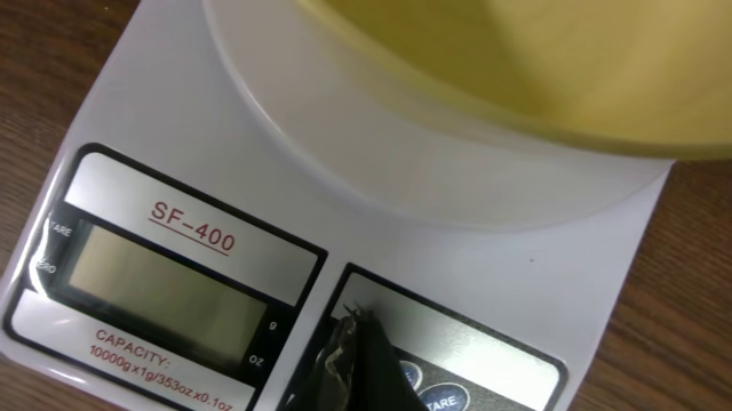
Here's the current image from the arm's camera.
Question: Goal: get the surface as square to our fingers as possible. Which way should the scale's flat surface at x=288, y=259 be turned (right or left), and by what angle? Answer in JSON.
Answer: {"turn": "left", "degrees": 2}

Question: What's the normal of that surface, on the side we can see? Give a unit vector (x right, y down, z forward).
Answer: (0.04, 0.03, -1.00)

